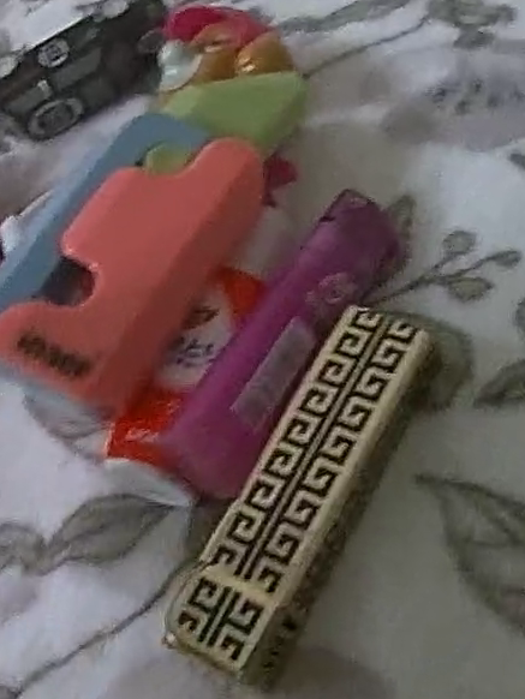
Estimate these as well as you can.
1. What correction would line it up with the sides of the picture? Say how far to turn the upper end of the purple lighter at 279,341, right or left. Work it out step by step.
Ends: upper 378,205; lower 183,482
Result: turn it left by 35°
